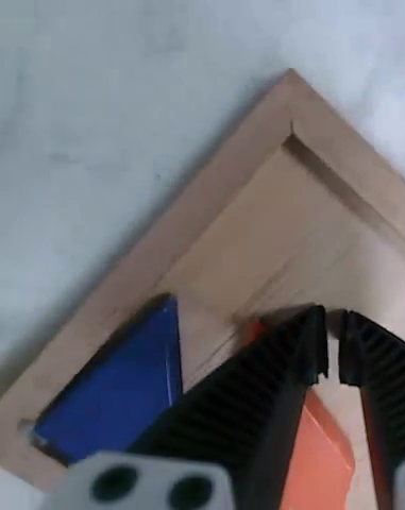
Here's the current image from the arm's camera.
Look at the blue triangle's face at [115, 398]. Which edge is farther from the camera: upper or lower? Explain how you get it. Normal (right, down, forward): [-0.18, 0.24, -0.95]
Result: Lower
